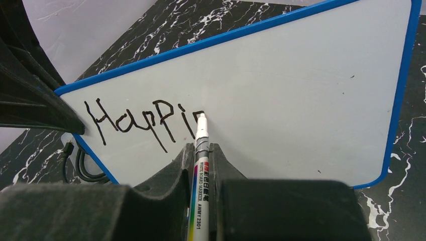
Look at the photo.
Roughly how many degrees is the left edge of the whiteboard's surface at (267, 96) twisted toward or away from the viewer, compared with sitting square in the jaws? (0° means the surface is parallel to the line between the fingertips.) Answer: 2 degrees away.
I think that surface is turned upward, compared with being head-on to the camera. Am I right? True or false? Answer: False.
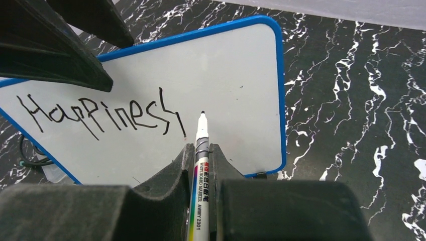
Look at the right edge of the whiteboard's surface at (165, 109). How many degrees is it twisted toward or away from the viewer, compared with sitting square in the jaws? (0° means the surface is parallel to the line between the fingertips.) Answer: 1 degree away.
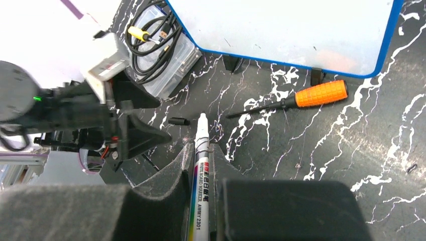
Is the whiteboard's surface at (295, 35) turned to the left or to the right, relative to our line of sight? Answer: Left.
